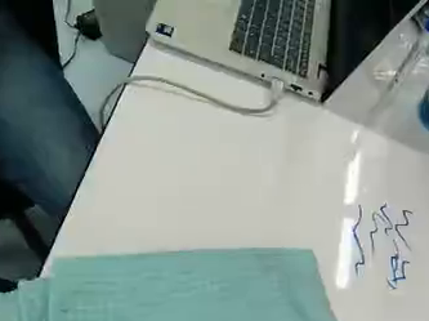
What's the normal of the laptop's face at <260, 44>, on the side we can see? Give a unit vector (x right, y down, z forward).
x=0.12, y=-0.68, z=-0.73
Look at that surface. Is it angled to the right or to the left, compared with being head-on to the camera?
right
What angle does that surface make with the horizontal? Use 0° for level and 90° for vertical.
1°
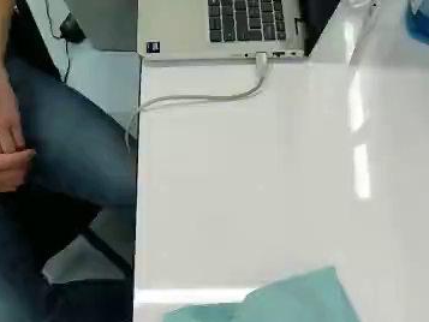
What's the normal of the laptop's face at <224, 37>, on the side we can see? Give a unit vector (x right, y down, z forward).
x=-0.09, y=-0.56, z=-0.83
